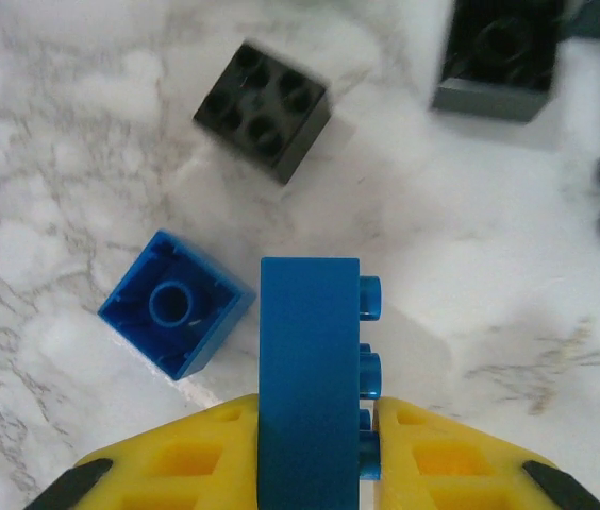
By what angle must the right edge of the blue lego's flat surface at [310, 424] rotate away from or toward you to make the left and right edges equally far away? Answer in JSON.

{"turn": "away", "degrees": 2}

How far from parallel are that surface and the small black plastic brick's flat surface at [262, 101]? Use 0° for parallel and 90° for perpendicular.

6°.

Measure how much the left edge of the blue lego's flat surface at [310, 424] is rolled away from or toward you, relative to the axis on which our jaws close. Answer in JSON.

{"direction": "none", "degrees": 0}

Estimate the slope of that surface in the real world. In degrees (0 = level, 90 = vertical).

6°.

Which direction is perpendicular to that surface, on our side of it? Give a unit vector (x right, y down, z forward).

[-0.06, -0.15, -0.99]

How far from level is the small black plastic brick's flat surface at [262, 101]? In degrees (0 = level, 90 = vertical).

1°.

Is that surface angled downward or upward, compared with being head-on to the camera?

Up.

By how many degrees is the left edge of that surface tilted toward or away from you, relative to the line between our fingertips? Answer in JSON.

{"direction": "away", "degrees": 6}

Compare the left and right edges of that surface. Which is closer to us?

The right edge.

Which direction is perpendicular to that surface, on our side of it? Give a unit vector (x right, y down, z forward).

[-0.16, -0.11, -0.98]

